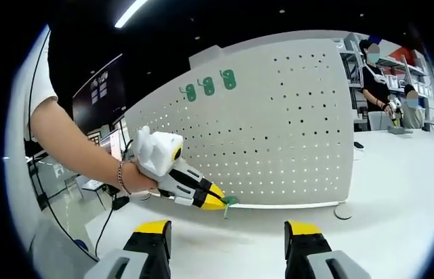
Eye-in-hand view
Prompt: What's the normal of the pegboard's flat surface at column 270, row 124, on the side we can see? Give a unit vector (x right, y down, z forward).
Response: [-0.45, 0.23, -0.86]

